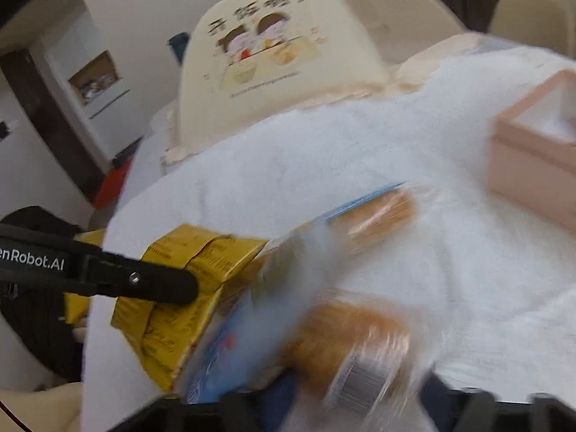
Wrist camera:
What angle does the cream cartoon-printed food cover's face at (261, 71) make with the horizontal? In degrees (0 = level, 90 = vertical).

55°

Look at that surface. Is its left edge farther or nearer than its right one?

farther

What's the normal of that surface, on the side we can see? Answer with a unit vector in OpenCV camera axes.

[-0.32, 0.13, -0.94]

